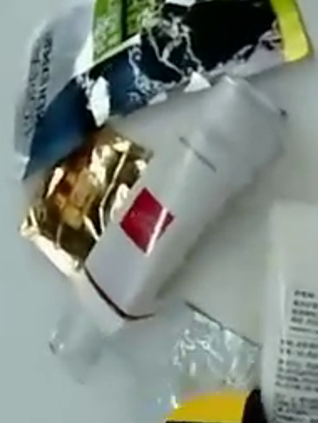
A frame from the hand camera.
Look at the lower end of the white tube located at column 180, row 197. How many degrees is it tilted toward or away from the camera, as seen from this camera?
7 degrees away from the camera
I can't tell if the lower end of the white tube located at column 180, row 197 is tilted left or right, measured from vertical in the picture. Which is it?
left
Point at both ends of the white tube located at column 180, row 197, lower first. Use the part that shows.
column 104, row 305 and column 267, row 98
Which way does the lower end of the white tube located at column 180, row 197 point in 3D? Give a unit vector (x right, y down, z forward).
(-0.61, 0.77, 0.18)
